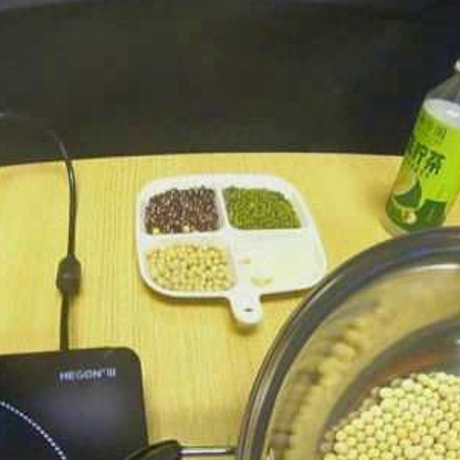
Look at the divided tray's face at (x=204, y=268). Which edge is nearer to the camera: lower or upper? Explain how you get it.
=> Normal (right, down, forward): (0.10, -0.74, -0.67)
Result: Lower
